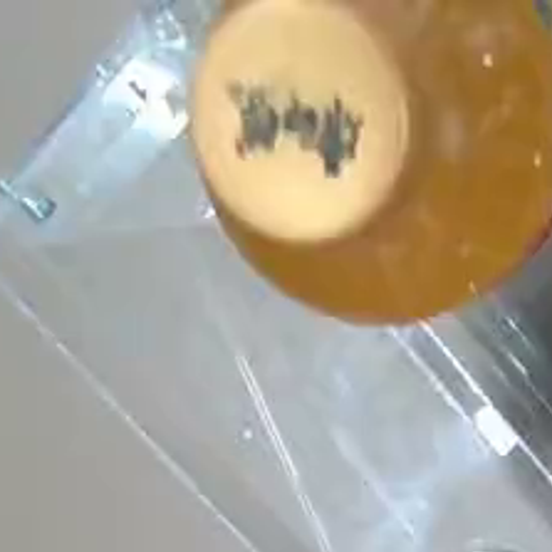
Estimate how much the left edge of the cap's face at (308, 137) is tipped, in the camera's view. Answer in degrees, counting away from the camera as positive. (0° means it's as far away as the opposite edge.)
13
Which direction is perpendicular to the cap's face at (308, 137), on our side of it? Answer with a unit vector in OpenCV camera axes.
[-0.25, 0.10, -0.96]
